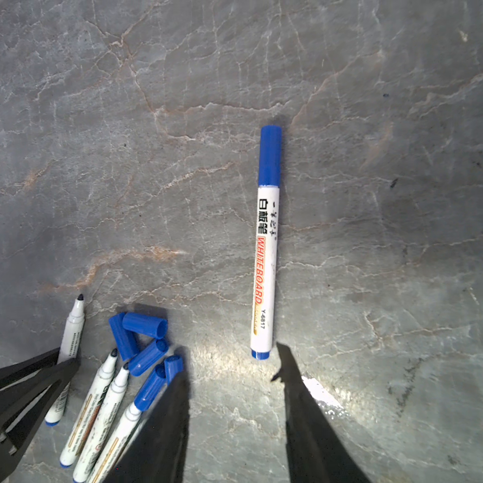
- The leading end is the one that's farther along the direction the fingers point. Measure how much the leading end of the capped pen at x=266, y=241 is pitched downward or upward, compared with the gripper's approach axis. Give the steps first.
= Ends: upper x=271, y=125; lower x=260, y=360
Axis, lower to upper (right, down, forward): [0.05, -1.00, -0.08]
Fingers: [-0.03, -0.48, 0.88]
Result: upward by 66°
